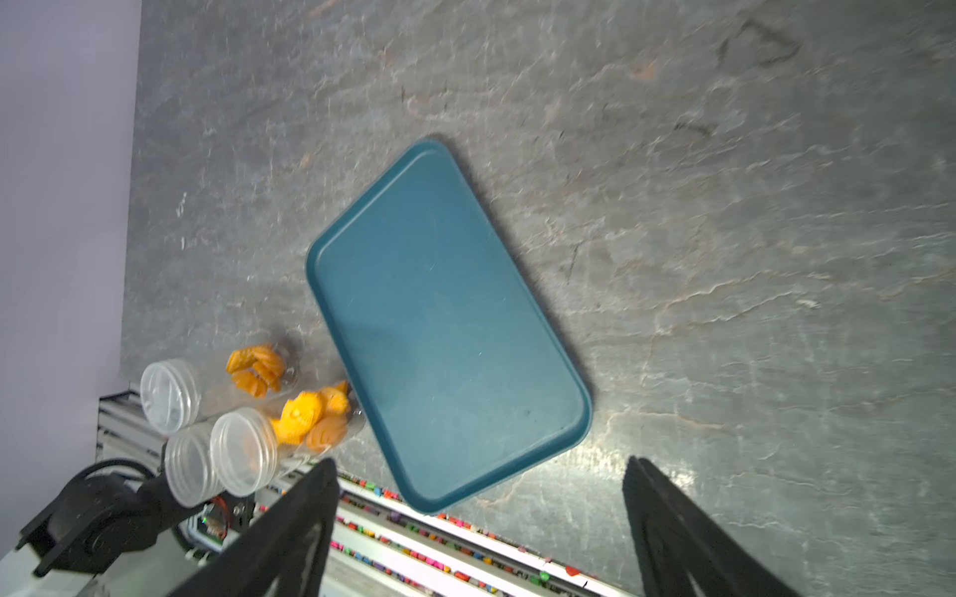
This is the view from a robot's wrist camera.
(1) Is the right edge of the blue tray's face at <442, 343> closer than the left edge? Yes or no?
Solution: yes
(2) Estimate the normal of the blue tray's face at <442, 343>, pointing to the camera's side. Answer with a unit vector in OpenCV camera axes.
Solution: x=-0.38, y=0.03, z=-0.92
